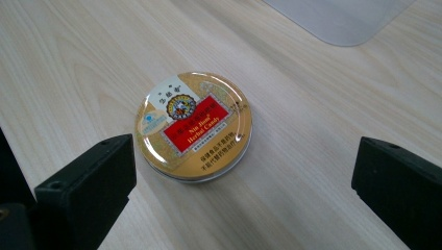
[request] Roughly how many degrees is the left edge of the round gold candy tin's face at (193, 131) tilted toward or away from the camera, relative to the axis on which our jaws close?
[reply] 3° away from the camera
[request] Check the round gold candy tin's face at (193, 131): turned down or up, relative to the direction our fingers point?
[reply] up
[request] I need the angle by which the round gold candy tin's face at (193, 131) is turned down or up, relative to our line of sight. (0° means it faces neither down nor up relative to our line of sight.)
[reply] 24° up
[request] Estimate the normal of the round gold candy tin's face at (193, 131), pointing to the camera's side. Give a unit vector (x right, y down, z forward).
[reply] (-0.04, -0.43, -0.90)
